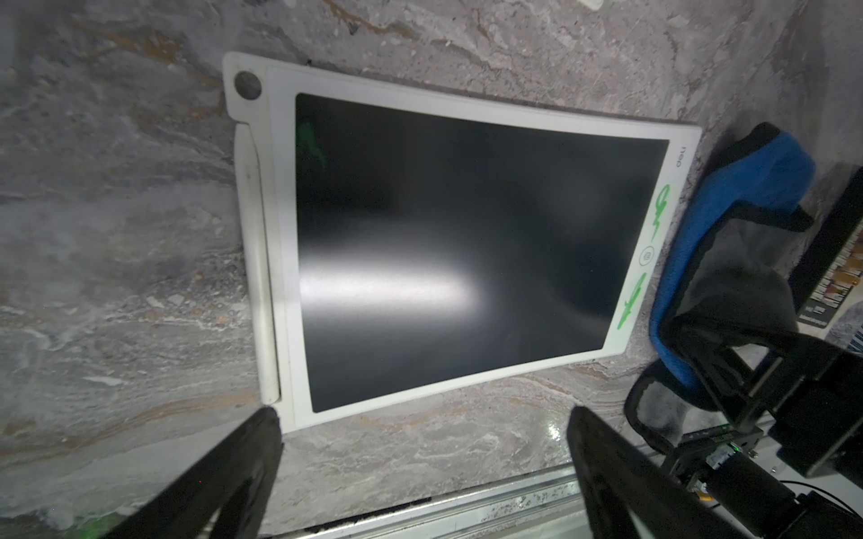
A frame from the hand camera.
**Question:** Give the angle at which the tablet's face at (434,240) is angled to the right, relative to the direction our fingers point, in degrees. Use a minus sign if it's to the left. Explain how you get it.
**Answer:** Normal (right, down, forward): [0.35, 0.39, -0.85]
Fingers: [-0.02, -0.48, 0.88]
Result: 19

